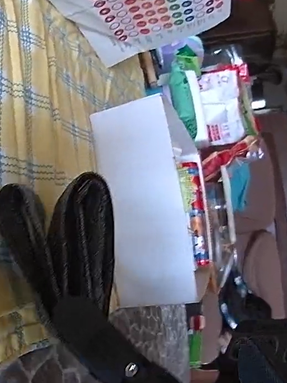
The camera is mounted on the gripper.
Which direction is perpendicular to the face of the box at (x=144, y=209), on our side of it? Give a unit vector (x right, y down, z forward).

[-0.29, -0.05, -0.96]

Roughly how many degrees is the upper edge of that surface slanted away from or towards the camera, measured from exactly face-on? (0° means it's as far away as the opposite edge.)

0°

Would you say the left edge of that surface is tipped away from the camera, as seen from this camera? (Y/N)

Y

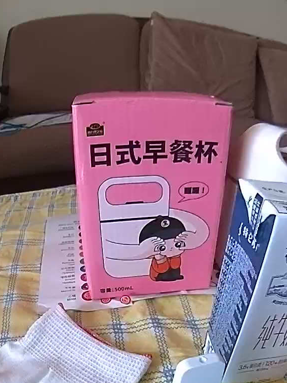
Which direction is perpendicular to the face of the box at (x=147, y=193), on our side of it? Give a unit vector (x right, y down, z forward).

[0.16, 0.33, -0.93]

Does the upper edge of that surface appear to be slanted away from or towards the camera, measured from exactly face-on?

Towards the camera

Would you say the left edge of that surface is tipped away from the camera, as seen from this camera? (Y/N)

N

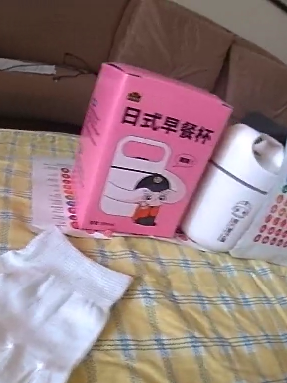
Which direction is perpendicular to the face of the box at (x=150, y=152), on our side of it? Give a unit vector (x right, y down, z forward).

[0.27, 0.48, -0.84]

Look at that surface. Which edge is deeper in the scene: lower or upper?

The lower edge

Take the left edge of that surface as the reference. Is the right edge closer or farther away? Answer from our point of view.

Farther away

